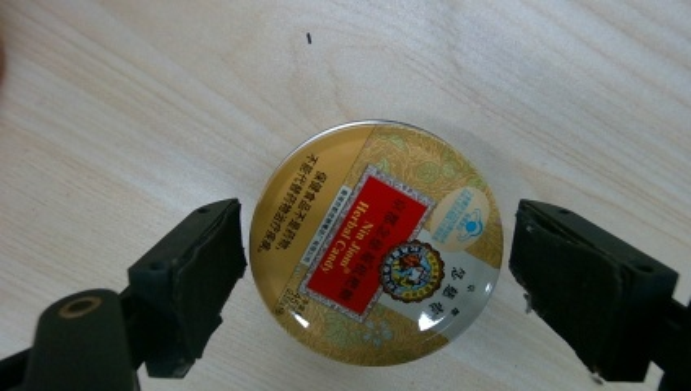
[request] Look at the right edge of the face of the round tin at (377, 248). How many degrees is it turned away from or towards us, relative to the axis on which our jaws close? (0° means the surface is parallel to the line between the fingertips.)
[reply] Towards us by 1 degree.
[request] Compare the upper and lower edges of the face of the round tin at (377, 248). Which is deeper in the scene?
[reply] The lower edge.
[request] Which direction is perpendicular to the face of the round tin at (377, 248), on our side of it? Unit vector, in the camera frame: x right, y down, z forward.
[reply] (-0.01, 0.17, -0.99)
